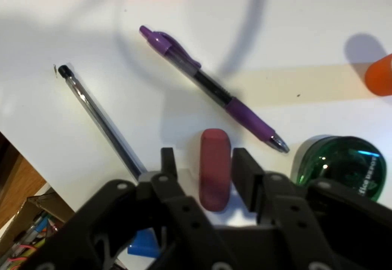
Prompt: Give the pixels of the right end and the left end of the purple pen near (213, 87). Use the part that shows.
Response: (287, 152) and (141, 24)

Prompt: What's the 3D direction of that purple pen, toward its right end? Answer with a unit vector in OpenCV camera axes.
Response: x=0.74, y=0.68, z=0.00

